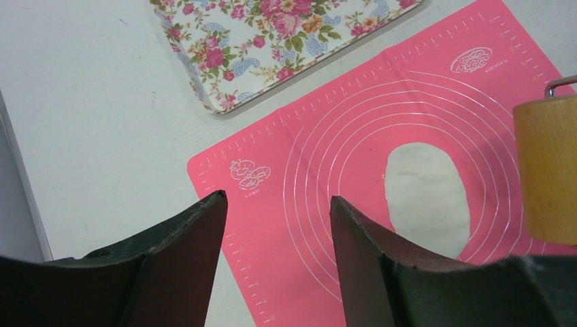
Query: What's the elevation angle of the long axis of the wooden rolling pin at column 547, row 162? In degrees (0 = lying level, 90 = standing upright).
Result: 14 degrees.
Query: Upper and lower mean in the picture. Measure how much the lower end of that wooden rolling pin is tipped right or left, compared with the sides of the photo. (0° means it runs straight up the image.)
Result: Right by 5 degrees.
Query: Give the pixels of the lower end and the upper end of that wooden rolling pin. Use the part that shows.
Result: column 554, row 243 and column 540, row 82
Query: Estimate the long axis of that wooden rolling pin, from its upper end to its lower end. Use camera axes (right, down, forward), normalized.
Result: [0.16, 0.99, 0.07]
